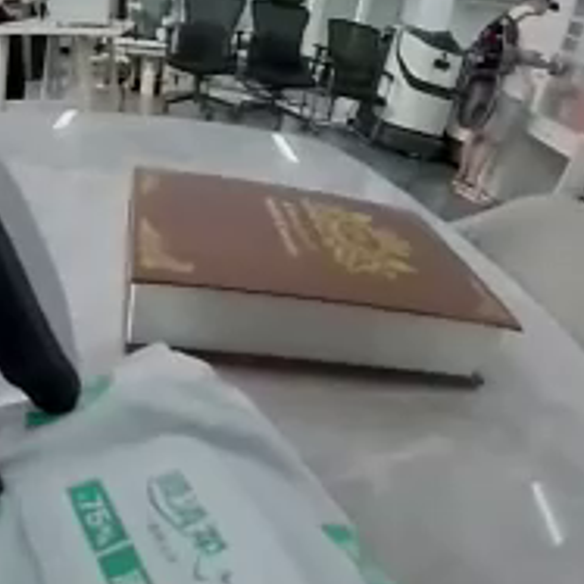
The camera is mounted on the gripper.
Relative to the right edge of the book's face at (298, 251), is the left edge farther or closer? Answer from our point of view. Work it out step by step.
Normal (right, down, forward): (0.30, -0.82, -0.49)
Result: closer
